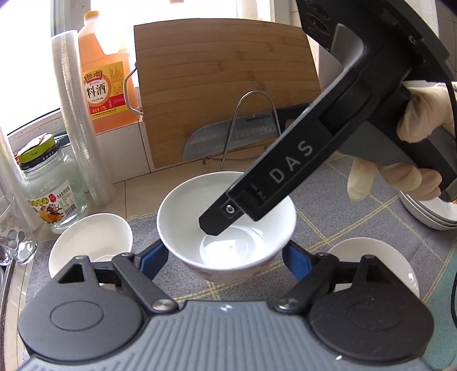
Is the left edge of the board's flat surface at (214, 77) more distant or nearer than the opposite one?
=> Nearer.
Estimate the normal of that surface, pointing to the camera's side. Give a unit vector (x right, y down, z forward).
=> [0.35, 0.15, -0.93]
